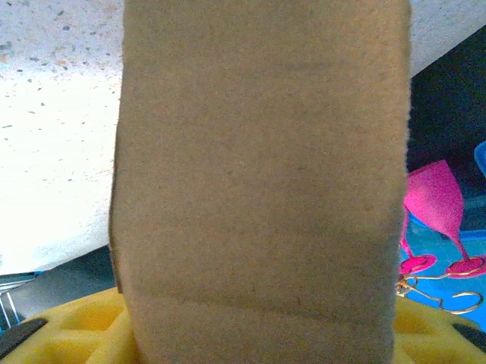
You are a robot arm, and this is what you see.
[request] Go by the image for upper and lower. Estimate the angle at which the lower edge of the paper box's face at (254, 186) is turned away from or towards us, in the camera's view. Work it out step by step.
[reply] Normal (right, down, forward): [-0.21, -0.01, -0.98]
Result: 0°
